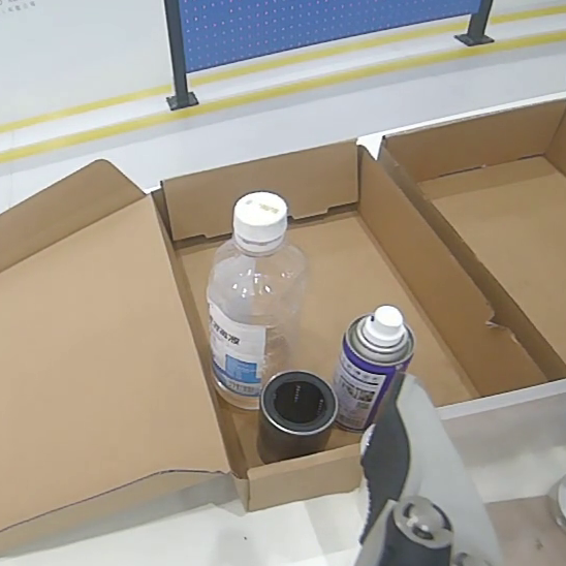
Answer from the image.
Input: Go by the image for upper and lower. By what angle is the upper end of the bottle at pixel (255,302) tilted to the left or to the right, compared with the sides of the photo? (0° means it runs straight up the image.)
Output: To the right by 7 degrees.
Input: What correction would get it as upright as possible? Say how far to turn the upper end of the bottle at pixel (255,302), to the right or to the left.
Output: Turn it to the left by 4 degrees.
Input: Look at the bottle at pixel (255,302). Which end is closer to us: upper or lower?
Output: The upper end.
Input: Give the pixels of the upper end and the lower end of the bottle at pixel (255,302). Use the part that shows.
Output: (268,192) and (242,408)
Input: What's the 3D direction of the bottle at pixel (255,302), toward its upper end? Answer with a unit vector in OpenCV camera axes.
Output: [0.11, -0.80, -0.59]
